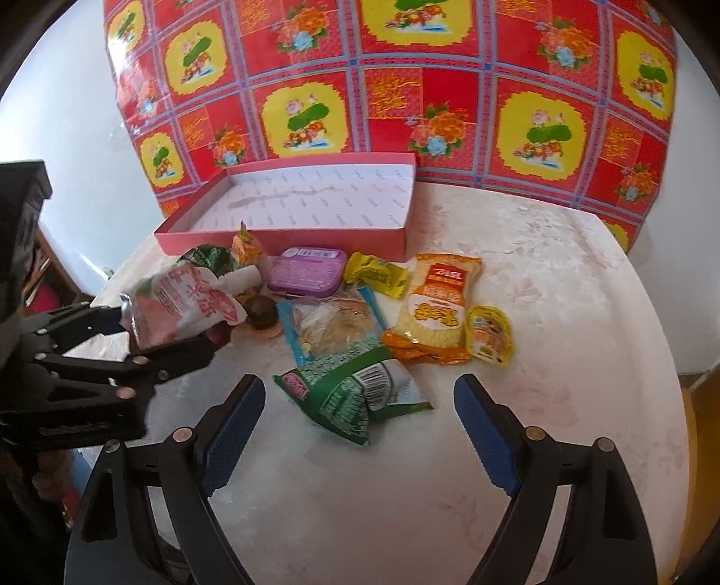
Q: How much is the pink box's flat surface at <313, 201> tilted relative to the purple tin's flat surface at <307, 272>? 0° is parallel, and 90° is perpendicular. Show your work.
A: Normal (right, down, forward): [-0.09, -0.66, -0.74]
Other normal: [-0.10, -0.65, -0.75]
Result: 1°
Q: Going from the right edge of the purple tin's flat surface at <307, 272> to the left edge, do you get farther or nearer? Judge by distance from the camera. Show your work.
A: Normal (right, down, forward): [-0.10, -0.65, -0.75]
Result: Farther
